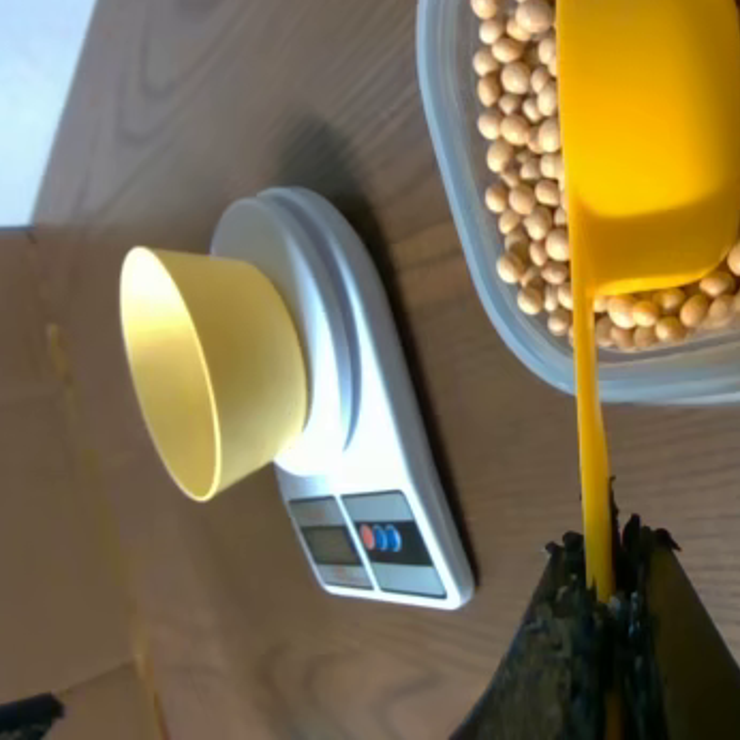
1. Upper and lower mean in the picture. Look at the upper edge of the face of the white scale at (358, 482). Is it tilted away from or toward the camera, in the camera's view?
Toward the camera
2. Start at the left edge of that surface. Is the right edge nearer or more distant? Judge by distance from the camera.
Nearer
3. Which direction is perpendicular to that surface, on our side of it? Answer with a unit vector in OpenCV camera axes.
x=-0.82, y=0.32, z=-0.48
